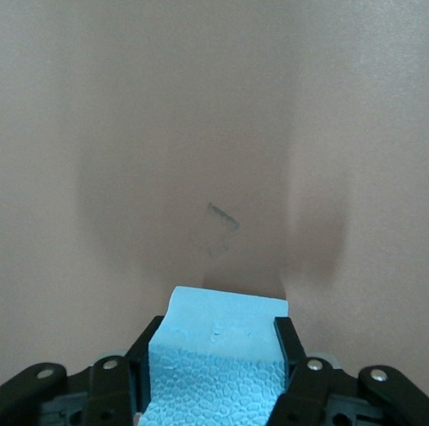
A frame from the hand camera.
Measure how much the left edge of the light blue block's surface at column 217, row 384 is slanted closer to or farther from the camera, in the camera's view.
6 degrees farther
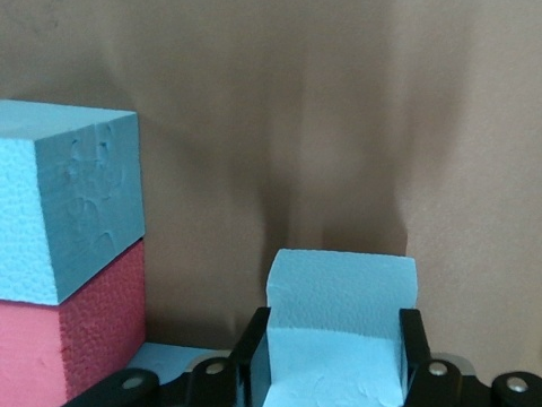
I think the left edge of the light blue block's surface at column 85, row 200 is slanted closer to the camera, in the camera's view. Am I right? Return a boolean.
True
